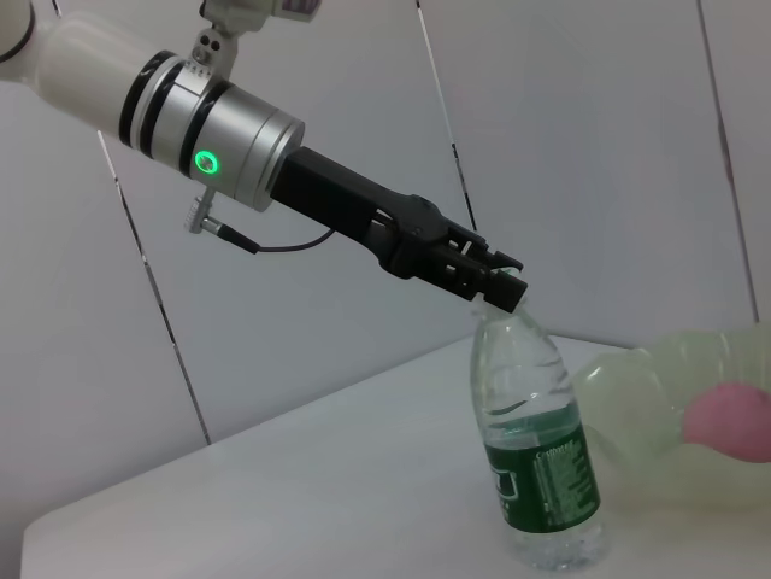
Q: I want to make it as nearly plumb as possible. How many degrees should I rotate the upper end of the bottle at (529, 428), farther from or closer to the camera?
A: Turn it 7 degrees closer to the camera
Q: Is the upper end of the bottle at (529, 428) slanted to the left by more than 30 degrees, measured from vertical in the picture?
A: No
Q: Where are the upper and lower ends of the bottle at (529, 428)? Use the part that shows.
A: (493, 298) and (569, 571)
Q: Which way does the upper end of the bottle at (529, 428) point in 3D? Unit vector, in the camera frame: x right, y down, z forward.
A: x=-0.27, y=-0.96, z=-0.06
